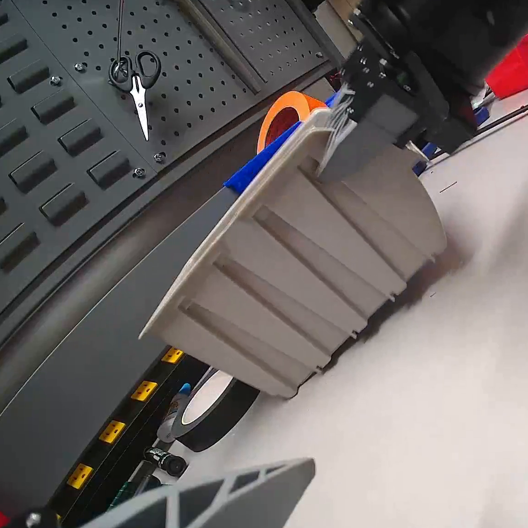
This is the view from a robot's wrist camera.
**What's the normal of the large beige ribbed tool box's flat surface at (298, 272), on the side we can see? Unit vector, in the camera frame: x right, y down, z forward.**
(0.01, 0.47, -0.88)

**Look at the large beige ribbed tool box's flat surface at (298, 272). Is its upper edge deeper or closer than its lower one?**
closer

